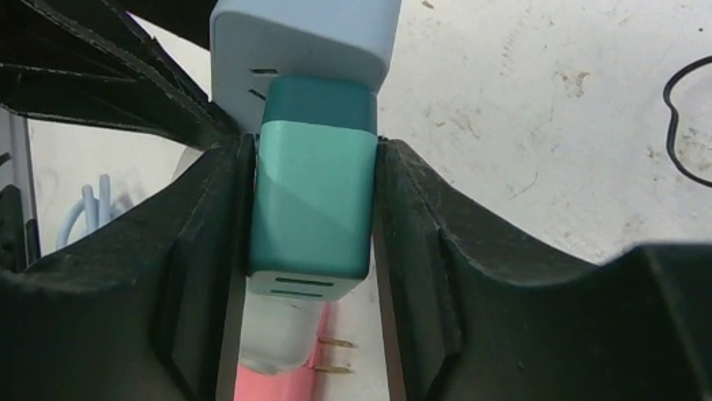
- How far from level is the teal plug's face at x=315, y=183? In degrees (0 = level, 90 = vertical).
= 44°.
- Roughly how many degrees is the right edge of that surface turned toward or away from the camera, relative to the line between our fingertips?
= Away by 8°.
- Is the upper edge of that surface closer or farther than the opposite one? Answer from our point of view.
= Farther.
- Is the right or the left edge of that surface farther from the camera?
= Right.
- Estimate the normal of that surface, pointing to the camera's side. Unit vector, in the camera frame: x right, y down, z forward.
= x=0.20, y=-0.23, z=-0.95
